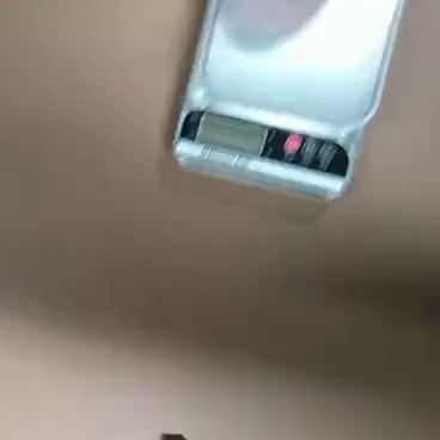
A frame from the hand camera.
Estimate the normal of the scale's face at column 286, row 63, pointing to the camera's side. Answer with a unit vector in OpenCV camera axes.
[0.30, -0.10, -0.95]
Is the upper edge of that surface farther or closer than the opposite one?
Farther.
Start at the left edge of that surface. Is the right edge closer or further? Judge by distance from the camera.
Further.
